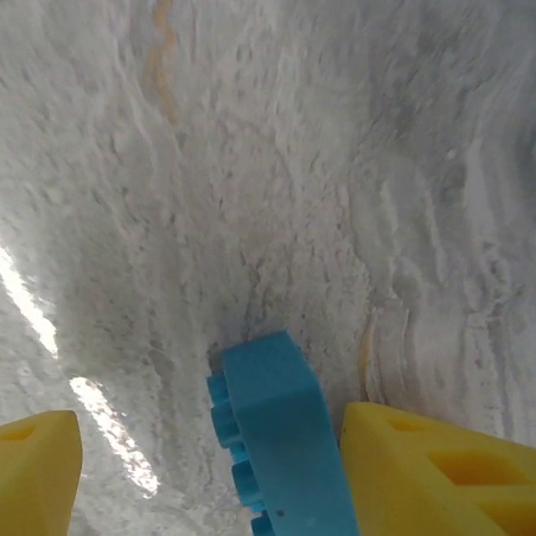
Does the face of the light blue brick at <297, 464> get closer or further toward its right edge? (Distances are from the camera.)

further

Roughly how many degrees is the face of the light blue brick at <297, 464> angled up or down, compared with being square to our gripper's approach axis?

14 deg up

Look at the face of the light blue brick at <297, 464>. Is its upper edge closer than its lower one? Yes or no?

yes

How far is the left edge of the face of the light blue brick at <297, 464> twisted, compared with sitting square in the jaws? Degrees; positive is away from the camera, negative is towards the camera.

-2

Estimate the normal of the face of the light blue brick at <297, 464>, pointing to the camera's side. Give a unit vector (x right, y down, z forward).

(0.16, 0.23, -0.96)

